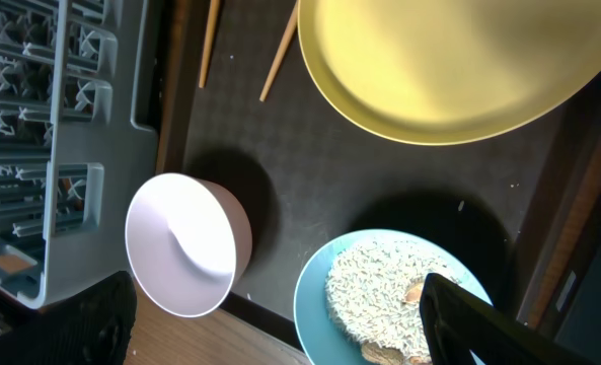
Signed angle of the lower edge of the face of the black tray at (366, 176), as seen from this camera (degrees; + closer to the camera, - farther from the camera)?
-4
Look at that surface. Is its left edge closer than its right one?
no
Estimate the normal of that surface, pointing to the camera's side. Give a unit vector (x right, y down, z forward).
(-0.37, 0.08, -0.92)
